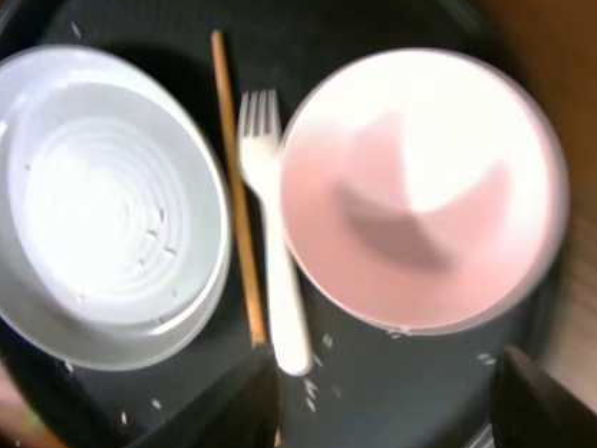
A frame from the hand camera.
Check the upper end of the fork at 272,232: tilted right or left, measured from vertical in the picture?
Left.

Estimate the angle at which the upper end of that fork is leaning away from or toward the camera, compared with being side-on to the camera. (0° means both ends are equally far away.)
Toward by 12 deg.

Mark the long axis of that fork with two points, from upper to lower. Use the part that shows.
250,91 and 296,376

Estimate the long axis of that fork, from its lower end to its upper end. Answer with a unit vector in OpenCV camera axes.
(-0.15, -0.97, -0.18)

